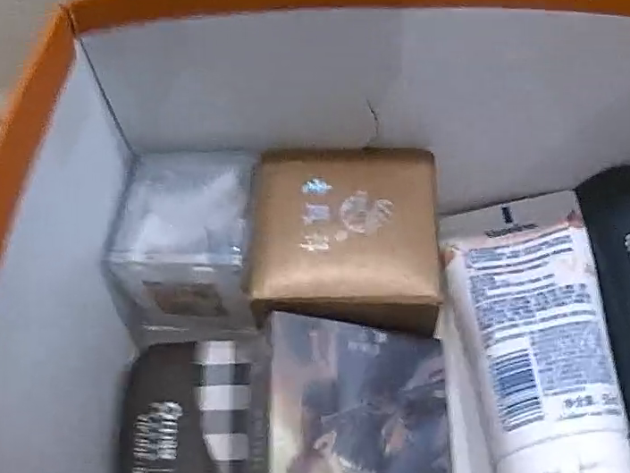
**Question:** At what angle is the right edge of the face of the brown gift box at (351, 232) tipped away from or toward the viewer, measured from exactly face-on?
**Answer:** 0 deg

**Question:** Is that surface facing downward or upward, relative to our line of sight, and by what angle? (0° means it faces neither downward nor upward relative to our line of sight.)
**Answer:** 31 deg up

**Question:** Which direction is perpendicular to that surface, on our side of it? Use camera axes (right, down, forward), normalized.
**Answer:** x=-0.05, y=-0.51, z=-0.86

